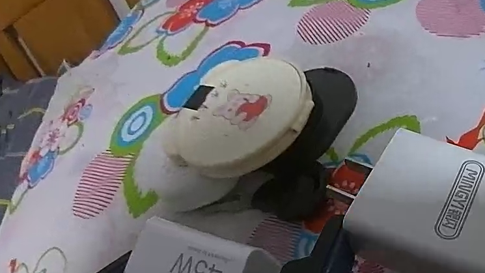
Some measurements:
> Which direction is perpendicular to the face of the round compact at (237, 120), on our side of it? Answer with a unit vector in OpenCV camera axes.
(-0.44, -0.65, -0.62)
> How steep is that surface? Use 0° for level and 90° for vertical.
1°.
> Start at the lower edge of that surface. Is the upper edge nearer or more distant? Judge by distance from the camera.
More distant.
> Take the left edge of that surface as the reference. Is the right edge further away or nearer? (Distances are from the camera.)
Nearer.
